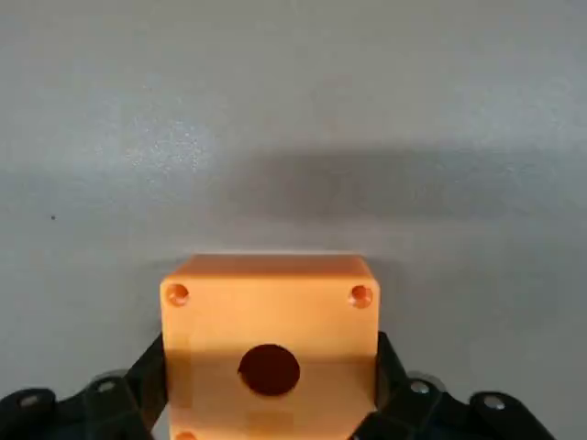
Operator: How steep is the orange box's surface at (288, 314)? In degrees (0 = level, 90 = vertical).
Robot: 3 degrees.
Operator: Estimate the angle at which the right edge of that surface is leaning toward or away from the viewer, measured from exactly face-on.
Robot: 2 degrees toward the viewer.
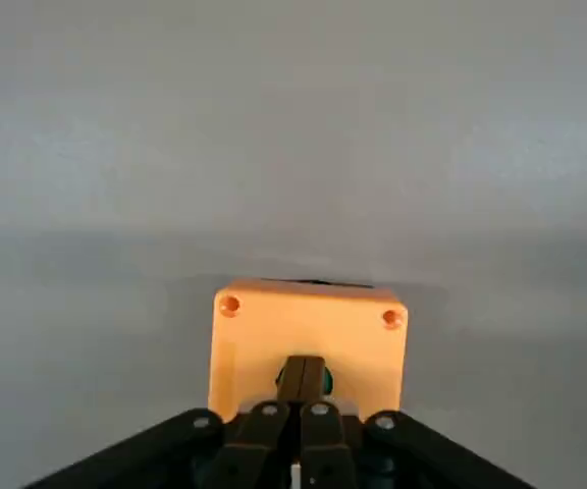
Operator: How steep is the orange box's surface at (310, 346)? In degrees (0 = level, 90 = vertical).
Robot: 6 degrees.
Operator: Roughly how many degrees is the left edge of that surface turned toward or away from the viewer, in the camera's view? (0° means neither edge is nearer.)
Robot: 0 degrees.
